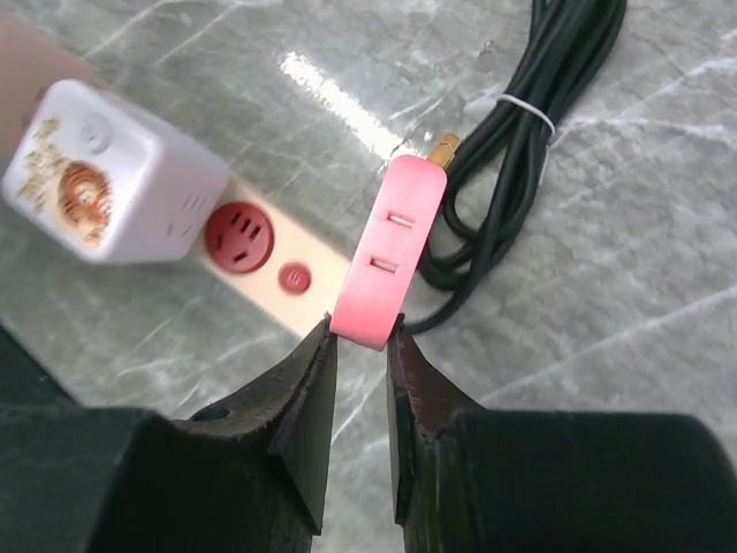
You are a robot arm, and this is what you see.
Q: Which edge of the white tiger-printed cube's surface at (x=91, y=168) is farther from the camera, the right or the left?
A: The left edge
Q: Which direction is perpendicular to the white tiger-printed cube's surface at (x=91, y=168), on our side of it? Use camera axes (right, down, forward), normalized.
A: x=-0.13, y=0.03, z=-0.99
